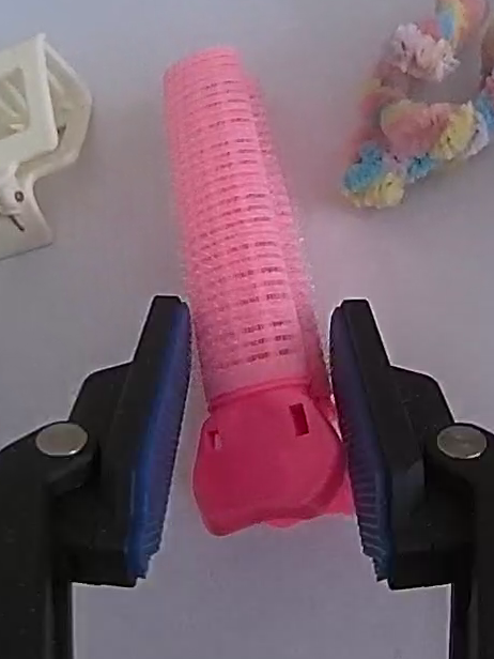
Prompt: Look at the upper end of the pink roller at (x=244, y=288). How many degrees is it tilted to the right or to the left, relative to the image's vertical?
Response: 10° to the left.

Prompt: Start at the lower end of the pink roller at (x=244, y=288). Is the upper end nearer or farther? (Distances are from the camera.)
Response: Farther.

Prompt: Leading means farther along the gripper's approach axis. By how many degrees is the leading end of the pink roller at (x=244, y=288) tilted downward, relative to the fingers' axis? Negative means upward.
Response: -40

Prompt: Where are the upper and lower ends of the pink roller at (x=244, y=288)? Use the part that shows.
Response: (x=205, y=50) and (x=286, y=524)

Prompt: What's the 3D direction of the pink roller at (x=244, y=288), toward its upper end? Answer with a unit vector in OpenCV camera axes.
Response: (-0.16, -0.93, 0.32)

